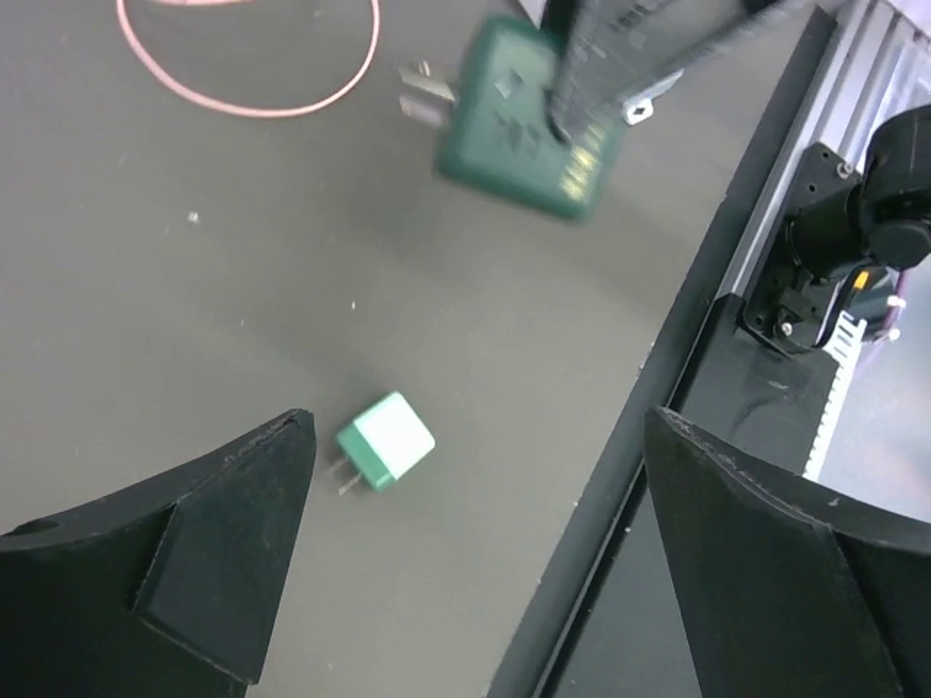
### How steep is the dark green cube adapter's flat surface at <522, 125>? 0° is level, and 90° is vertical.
29°

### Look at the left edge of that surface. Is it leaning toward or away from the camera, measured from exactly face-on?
Toward

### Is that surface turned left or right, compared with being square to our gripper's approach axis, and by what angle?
7° right

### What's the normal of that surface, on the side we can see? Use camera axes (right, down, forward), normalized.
x=0.07, y=0.28, z=-0.96

